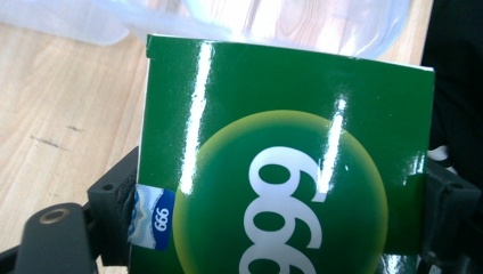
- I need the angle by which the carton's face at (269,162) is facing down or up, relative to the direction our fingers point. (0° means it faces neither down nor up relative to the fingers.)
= 17° up
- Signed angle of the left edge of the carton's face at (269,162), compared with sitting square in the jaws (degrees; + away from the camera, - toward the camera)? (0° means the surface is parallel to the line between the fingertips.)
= 0
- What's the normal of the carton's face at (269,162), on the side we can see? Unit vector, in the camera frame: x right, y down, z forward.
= [0.00, 0.01, -1.00]
